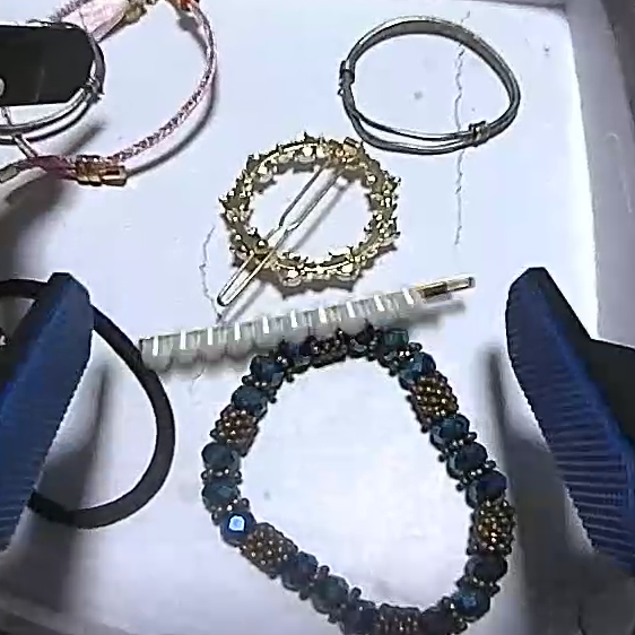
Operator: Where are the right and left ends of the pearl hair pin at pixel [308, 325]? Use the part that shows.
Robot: [475, 286] and [140, 356]
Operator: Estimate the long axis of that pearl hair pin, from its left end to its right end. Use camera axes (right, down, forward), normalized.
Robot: (0.98, -0.21, 0.06)
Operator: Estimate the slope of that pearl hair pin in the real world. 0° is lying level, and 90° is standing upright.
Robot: 1°
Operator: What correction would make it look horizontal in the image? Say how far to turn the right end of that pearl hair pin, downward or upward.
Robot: Turn it down by 12°
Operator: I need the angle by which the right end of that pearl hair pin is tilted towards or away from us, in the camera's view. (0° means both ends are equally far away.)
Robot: Away by 3°
